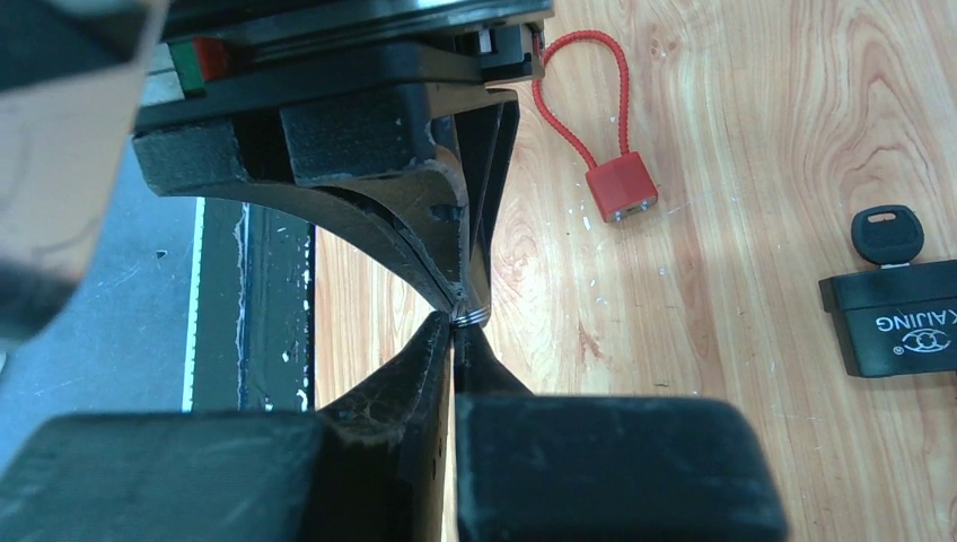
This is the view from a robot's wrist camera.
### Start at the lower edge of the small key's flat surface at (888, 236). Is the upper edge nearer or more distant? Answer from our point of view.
More distant

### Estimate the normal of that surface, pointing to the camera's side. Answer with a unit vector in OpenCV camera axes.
[-0.35, -0.19, -0.92]

